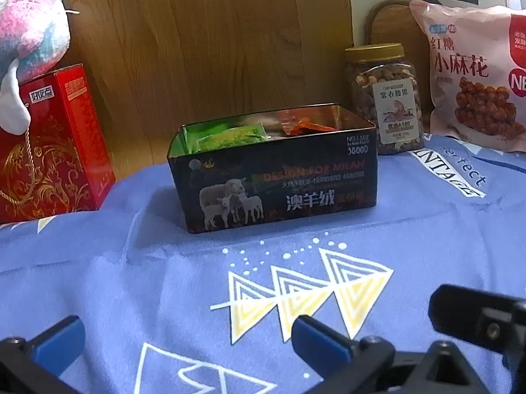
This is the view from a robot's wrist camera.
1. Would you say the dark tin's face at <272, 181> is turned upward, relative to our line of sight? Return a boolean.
false
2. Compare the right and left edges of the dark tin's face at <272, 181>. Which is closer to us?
the left edge
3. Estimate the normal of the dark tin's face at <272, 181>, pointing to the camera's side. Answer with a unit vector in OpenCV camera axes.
x=0.12, y=0.44, z=-0.89
